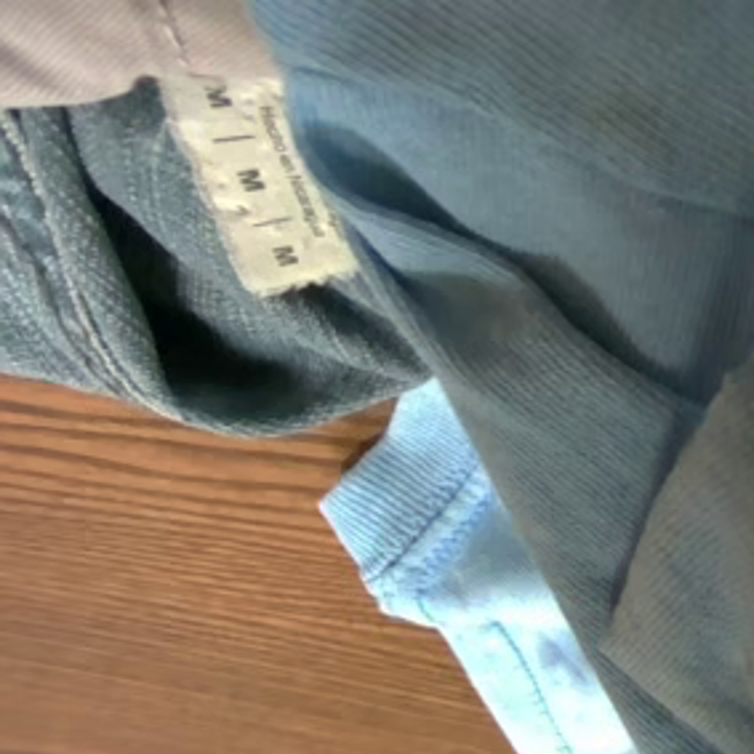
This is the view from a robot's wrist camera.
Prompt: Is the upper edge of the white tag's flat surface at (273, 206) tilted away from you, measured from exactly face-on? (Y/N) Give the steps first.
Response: Normal (right, down, forward): [-0.08, 0.56, -0.82]
Result: N

